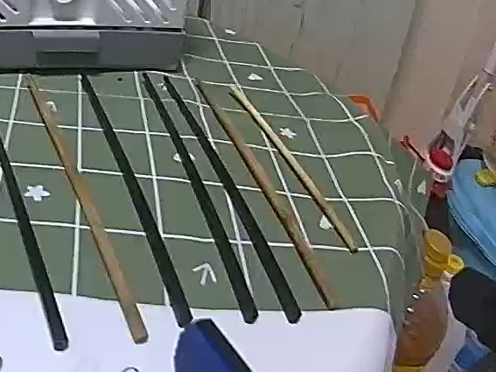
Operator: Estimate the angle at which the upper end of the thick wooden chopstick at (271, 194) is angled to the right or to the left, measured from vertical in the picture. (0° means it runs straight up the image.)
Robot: Left by 31°
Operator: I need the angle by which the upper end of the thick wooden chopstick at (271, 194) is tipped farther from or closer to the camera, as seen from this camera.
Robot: Farther by 41°
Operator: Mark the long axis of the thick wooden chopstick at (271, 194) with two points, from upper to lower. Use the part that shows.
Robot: (198, 84) and (335, 309)
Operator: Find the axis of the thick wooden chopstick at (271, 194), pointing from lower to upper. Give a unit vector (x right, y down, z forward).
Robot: (-0.41, -0.65, 0.65)
